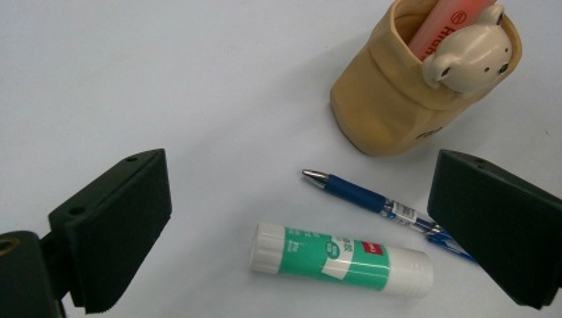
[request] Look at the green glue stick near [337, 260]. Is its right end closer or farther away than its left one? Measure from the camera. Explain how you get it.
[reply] Ends: right [432, 278]; left [253, 244]
Axis, left to right (right, down, forward): (0.97, 0.21, 0.08)
Result: Farther away
